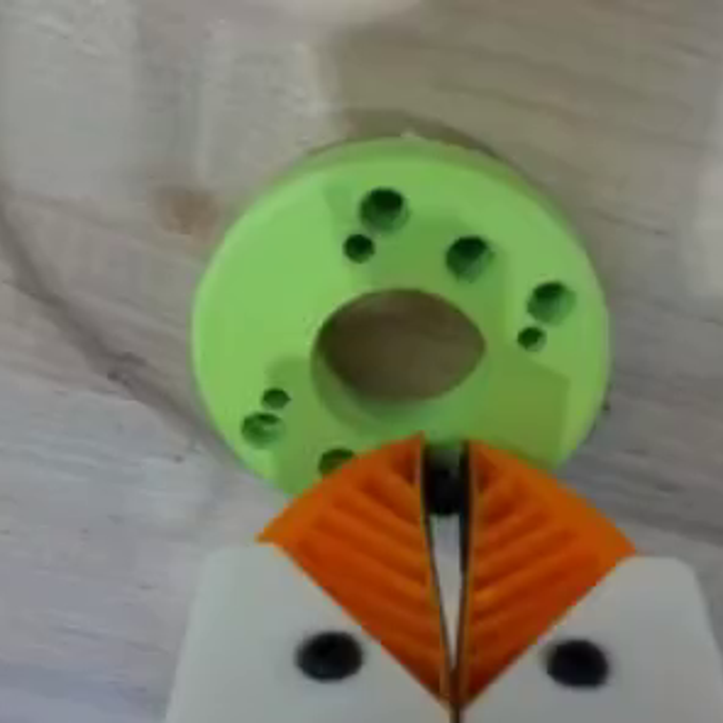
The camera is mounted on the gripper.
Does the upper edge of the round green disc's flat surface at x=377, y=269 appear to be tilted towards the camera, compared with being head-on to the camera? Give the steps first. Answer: Normal (right, down, forward): [-0.09, 0.45, -0.89]
Result: yes
